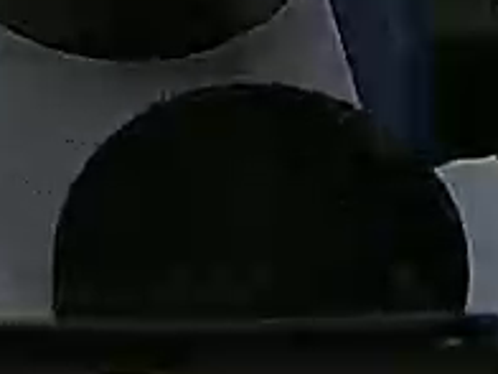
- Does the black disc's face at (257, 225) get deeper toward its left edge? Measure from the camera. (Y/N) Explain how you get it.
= Normal (right, down, forward): [0.14, -0.31, -0.94]
Result: N
